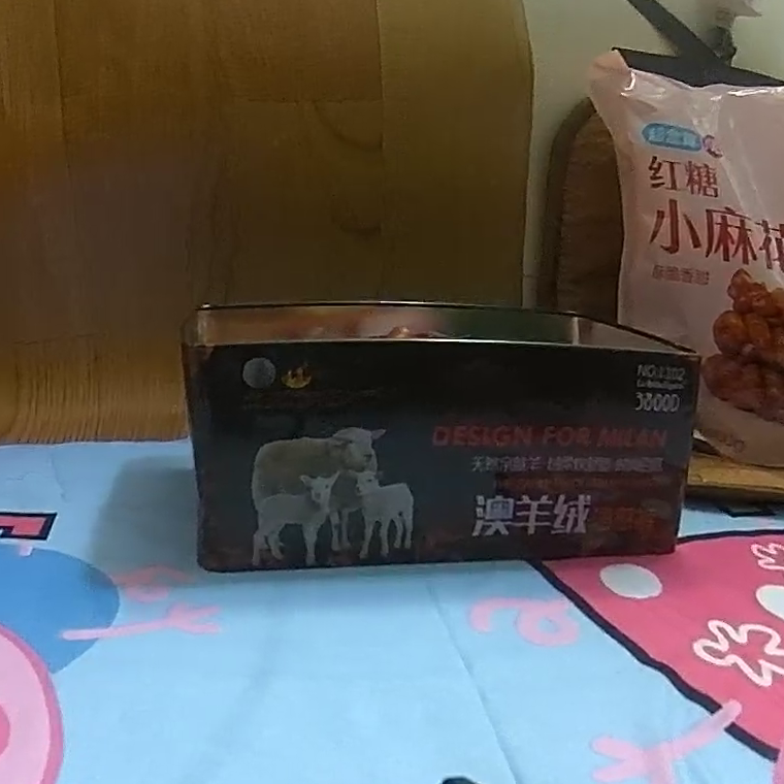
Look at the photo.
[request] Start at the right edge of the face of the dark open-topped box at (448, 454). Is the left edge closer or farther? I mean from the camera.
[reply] closer
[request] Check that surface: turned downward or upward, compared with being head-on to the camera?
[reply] down
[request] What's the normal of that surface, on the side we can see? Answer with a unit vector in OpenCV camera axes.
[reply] [0.23, 0.25, -0.94]
